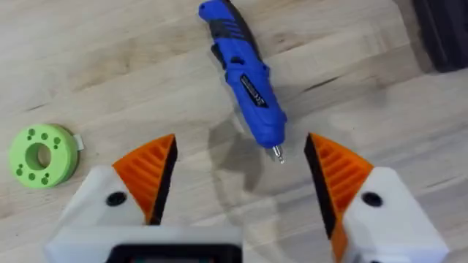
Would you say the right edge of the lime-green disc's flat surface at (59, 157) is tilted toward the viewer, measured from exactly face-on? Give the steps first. Normal (right, down, forward): [-0.09, 0.00, -1.00]
Result: yes
